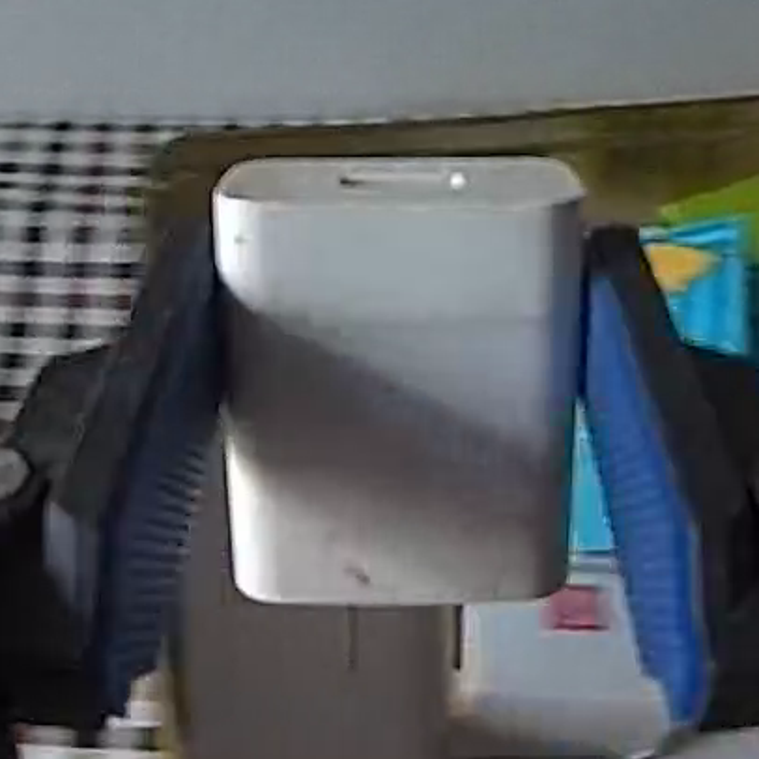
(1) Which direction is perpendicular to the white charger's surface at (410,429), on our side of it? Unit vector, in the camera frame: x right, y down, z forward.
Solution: [-0.08, 0.59, -0.80]
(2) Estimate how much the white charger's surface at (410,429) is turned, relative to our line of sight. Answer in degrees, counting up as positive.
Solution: -39
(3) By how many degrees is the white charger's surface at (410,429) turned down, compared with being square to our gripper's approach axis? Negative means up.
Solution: 0
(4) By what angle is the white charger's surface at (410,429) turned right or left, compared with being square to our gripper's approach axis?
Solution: Left by 4°
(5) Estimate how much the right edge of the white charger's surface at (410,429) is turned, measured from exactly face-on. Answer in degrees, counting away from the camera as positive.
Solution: -4
